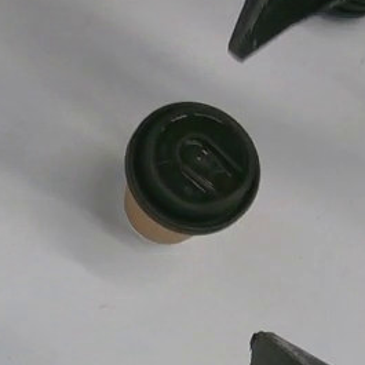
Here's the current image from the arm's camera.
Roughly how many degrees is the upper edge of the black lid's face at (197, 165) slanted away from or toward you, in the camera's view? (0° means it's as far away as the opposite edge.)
Away from me by 24°
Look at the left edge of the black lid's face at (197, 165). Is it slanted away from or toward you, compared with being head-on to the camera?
Toward me
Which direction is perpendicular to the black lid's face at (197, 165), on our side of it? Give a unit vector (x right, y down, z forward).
(0.28, -0.37, -0.89)
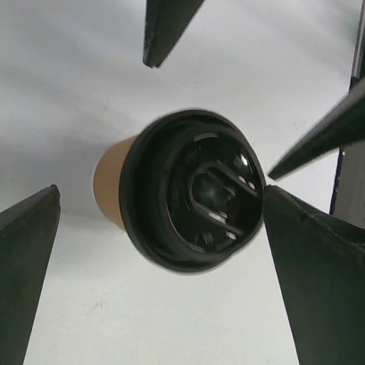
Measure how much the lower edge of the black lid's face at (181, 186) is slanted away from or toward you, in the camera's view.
Away from me by 3°
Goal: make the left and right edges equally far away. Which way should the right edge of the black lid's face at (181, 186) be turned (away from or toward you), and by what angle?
Turn it toward me by 34°
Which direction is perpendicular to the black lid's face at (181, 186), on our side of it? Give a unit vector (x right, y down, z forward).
(0.56, 0.03, -0.83)
